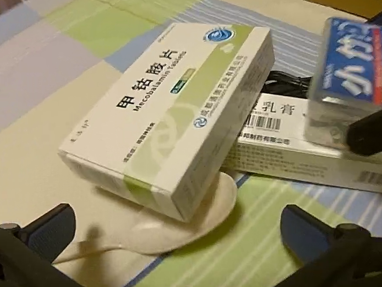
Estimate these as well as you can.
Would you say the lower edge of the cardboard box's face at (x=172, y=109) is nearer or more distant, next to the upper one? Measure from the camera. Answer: nearer
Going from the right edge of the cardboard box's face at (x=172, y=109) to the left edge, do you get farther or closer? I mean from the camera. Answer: farther
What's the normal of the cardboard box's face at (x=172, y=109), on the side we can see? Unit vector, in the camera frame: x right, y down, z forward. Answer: (-0.21, -0.65, -0.73)
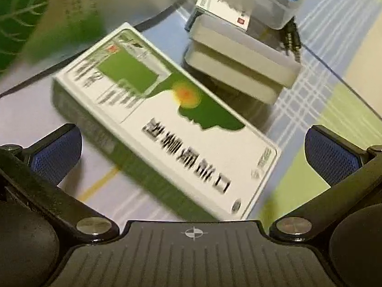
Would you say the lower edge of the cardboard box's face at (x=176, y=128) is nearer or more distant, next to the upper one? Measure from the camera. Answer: nearer
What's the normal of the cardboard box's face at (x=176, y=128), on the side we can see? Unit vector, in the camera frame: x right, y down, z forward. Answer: (0.34, -0.35, -0.87)
